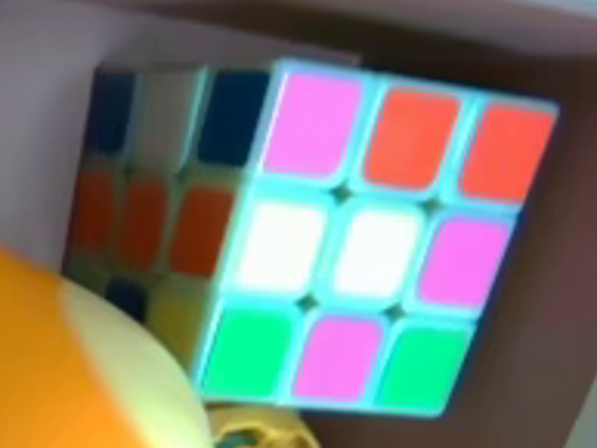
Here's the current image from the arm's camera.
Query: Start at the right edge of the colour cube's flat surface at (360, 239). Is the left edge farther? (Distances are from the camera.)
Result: no
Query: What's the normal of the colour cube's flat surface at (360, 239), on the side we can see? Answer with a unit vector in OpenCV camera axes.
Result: (0.58, 0.17, -0.79)
